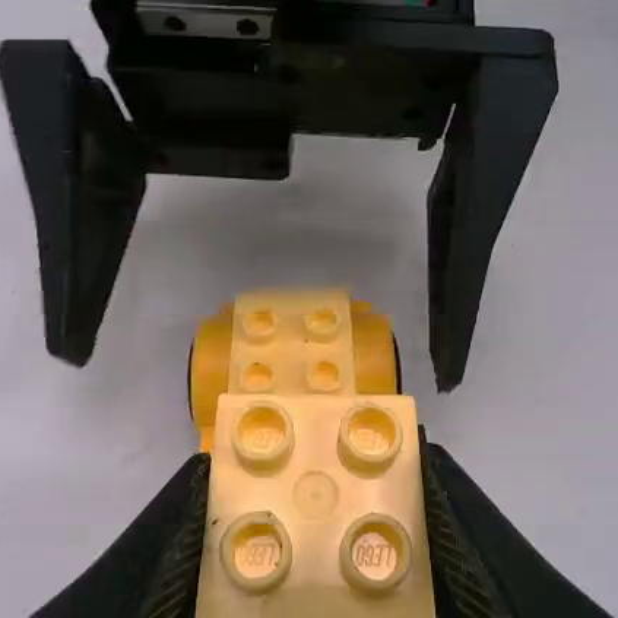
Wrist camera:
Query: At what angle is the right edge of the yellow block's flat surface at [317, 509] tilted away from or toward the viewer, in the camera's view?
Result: 0°.
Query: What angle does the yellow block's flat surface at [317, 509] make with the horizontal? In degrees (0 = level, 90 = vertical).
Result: 4°.
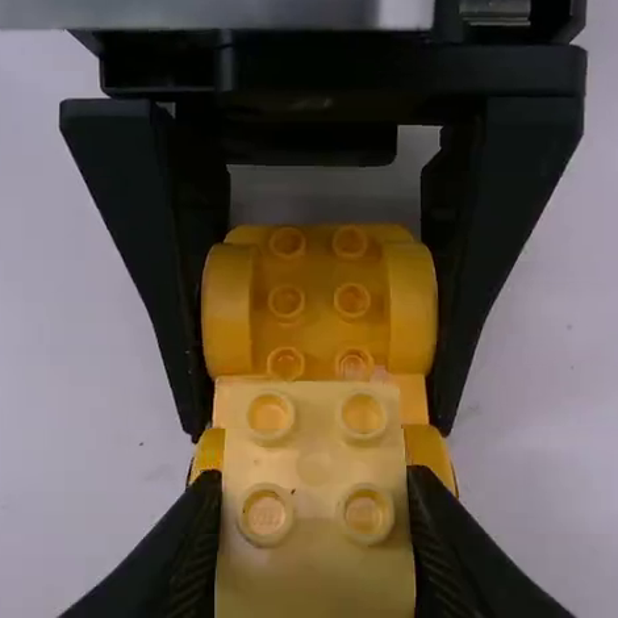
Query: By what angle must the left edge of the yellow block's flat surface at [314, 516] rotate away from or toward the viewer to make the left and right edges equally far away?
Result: Turn it toward the viewer by 2°.
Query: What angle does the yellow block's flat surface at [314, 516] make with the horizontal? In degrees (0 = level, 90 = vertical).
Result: 5°.
